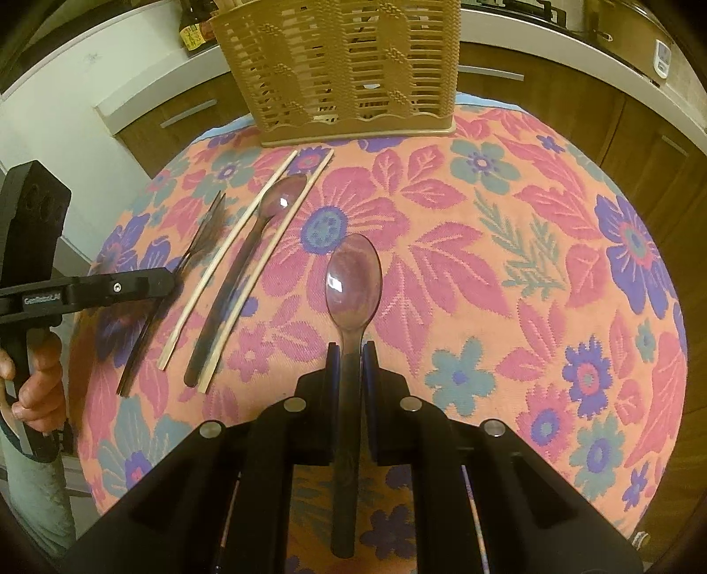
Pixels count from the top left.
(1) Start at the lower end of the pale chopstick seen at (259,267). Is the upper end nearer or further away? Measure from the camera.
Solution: Further away.
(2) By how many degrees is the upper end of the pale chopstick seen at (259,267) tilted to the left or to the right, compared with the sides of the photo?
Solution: To the right by 29 degrees.
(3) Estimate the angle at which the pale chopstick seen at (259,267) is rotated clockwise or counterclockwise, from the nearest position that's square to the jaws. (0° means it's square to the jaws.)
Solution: Clockwise by 26 degrees.
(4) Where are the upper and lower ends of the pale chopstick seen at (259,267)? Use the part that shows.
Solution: (334,150) and (199,391)
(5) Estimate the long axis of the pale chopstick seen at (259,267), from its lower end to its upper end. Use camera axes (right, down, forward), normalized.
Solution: x=0.36, y=-0.86, z=0.37
